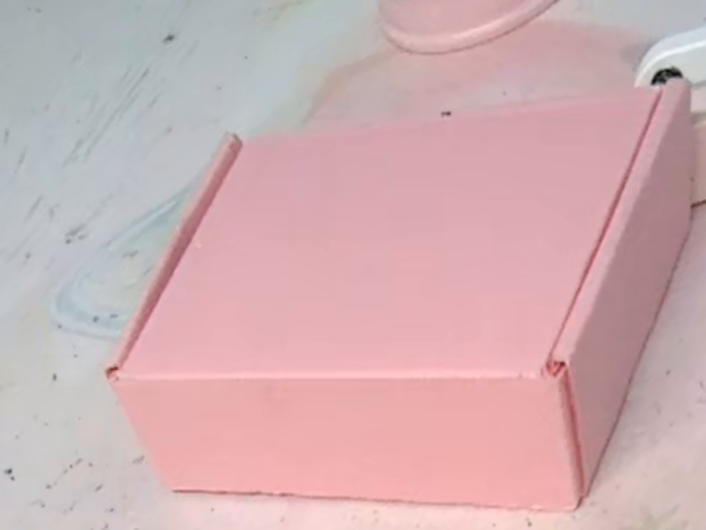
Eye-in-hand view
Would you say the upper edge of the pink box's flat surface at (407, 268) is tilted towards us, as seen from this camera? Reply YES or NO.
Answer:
NO
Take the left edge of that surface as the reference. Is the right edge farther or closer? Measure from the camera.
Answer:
Closer.
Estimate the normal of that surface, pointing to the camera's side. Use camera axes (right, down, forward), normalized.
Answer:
x=-0.33, y=-0.79, z=-0.52
